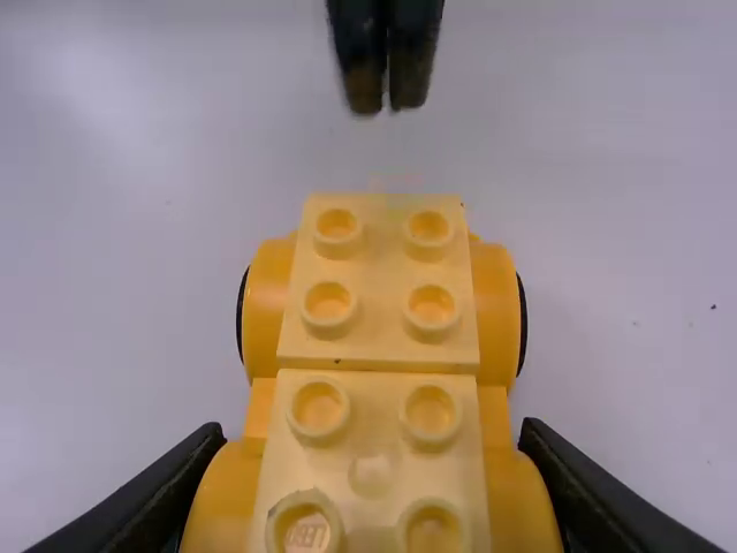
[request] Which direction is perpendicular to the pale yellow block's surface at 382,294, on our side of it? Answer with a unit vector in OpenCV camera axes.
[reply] [-0.02, -0.52, -0.85]
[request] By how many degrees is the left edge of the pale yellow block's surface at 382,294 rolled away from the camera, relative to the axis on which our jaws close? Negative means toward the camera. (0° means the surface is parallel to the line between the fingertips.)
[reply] 0
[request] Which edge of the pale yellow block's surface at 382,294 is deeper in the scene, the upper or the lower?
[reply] upper
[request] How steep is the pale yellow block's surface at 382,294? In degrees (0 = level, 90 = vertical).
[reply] 5°
